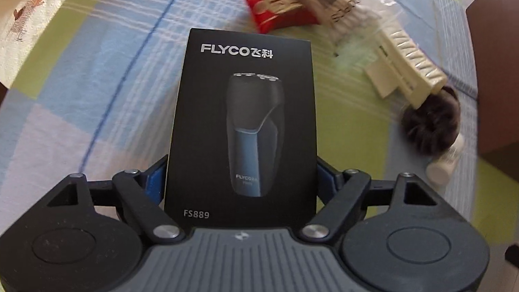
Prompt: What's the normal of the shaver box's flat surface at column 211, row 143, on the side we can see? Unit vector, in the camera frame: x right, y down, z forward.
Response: (0.11, -0.21, -0.97)

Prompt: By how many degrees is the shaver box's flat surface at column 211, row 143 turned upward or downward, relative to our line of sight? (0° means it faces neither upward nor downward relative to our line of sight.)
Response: Up by 13 degrees.

